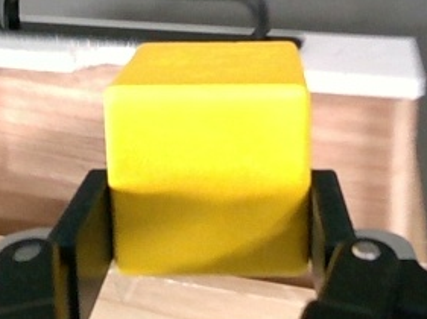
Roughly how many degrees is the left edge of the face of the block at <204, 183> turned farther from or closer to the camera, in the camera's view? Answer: Farther by 2°.
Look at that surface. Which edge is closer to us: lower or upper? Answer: Upper.
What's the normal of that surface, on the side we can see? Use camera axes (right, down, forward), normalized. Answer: (-0.01, 0.36, -0.93)
